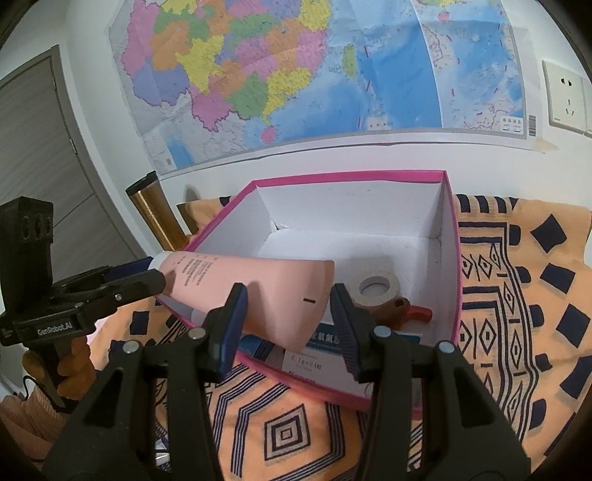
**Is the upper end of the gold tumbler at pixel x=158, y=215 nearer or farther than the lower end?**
nearer

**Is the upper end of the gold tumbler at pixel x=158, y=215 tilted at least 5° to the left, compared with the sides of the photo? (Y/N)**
Y

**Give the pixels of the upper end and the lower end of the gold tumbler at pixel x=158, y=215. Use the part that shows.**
x=139, y=178 and x=178, y=250

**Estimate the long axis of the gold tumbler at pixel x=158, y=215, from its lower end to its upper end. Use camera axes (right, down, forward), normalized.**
(-0.21, -0.77, -0.60)

